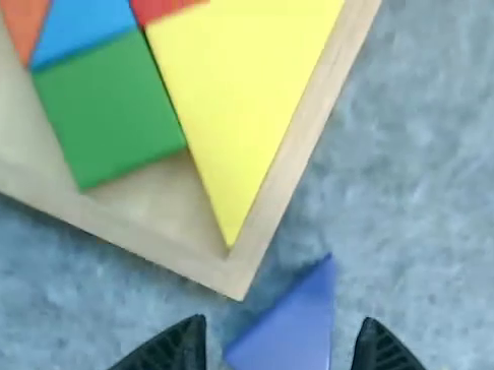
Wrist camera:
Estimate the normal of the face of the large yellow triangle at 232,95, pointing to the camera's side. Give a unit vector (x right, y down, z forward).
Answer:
(0.03, -0.01, -1.00)
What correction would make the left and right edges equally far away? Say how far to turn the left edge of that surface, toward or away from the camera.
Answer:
0°
